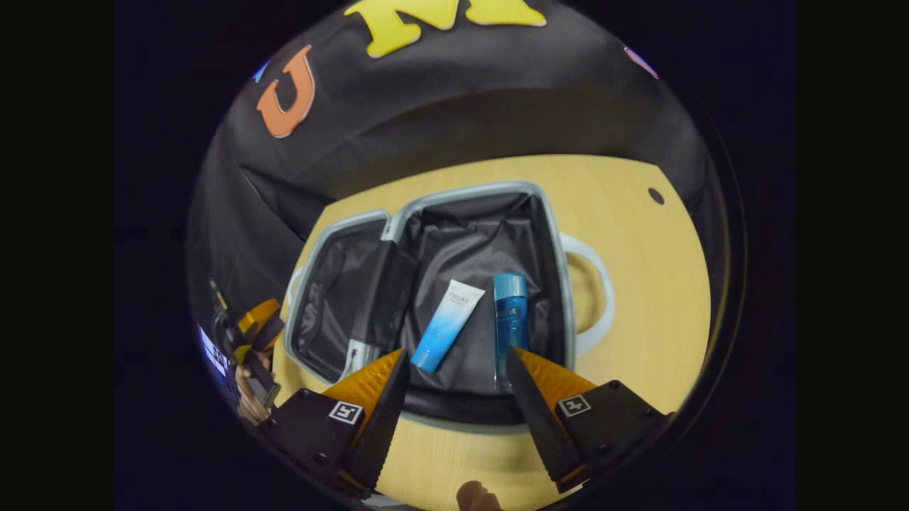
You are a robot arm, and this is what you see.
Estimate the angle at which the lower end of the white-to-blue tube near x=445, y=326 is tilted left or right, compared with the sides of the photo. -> Left by 30 degrees
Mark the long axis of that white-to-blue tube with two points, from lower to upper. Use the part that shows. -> x=420, y=368 and x=468, y=283
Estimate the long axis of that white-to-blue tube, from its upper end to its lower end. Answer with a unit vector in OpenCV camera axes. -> (-0.44, 0.83, -0.34)
